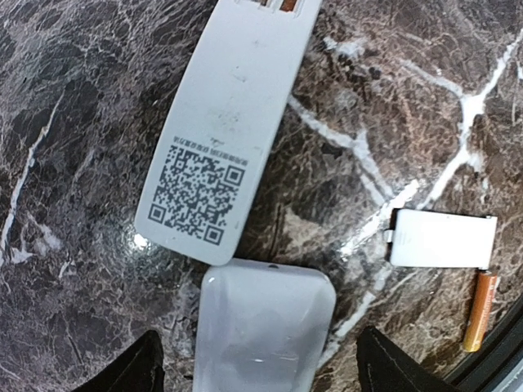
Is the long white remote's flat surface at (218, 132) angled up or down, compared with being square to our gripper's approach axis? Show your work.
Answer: Normal (right, down, forward): (0.00, 0.04, -1.00)
Fingers: (-0.02, -0.40, 0.92)
Result: Up
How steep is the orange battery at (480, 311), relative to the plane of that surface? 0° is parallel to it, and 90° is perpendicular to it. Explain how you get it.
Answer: Ends: upper (488, 271); lower (469, 351)
Axis, lower to upper (right, down, forward): (0.02, -1.00, -0.02)
Other normal: (0.00, 0.04, -1.00)
Result: 1°
